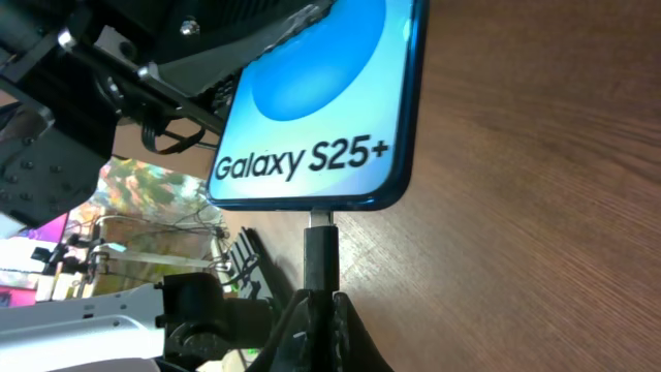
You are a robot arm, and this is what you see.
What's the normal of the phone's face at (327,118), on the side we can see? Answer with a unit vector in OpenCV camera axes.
x=-0.56, y=-0.34, z=-0.76
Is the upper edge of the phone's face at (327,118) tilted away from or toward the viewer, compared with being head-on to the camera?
Away.
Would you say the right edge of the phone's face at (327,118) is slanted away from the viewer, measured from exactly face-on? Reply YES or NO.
NO
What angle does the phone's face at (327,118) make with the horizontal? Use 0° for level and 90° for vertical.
15°.
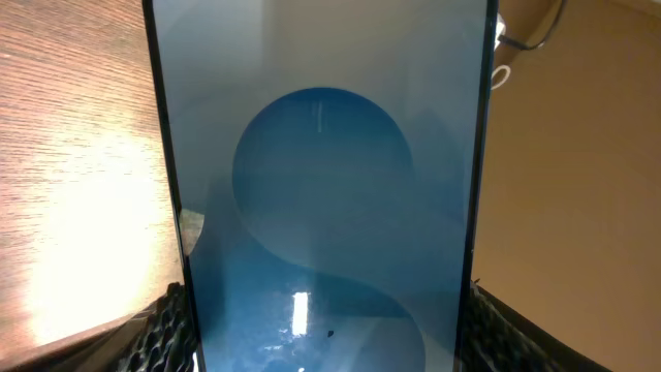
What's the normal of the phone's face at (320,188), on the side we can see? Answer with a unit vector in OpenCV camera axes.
x=0.03, y=0.21, z=-0.98
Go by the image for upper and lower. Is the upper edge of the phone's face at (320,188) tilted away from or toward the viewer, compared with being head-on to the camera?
Toward.
